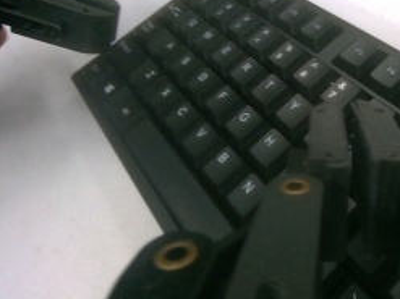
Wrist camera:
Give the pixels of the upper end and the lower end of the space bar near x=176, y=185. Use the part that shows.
x=133, y=127 and x=218, y=242

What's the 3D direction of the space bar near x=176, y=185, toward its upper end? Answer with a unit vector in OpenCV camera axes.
(-0.49, -0.58, 0.65)

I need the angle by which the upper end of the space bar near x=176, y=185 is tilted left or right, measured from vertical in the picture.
Left by 36°.

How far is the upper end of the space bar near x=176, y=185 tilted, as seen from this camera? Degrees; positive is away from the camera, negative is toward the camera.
40

